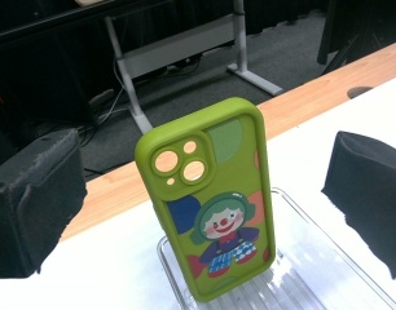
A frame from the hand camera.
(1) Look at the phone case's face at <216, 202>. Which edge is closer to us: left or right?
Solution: The left edge
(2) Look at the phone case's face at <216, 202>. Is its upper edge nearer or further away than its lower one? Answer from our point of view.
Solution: Nearer
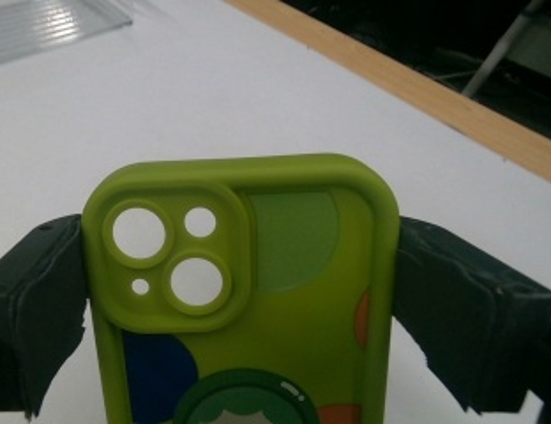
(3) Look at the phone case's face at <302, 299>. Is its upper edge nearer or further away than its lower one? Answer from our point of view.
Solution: Nearer
